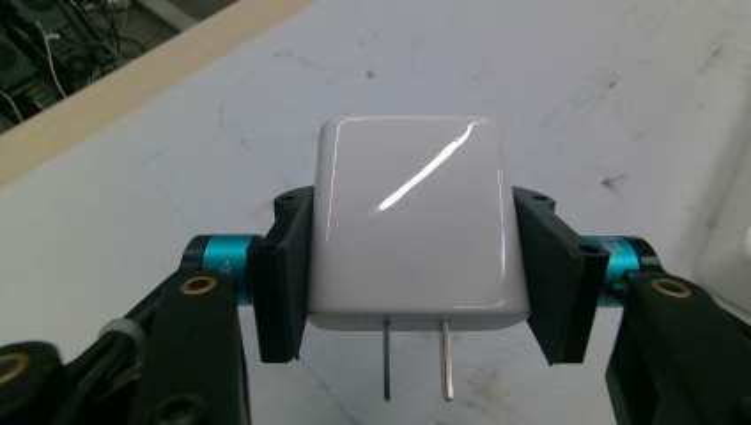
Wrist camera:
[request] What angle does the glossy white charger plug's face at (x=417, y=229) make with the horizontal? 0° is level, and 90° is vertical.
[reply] 7 deg.
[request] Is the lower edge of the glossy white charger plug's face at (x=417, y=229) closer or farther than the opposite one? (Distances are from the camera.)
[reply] Closer.
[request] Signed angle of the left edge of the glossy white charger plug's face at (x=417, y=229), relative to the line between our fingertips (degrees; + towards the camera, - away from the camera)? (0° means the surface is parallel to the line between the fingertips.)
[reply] -1
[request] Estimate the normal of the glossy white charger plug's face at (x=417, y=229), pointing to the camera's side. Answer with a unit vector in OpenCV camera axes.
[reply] (-0.02, -0.39, -0.92)
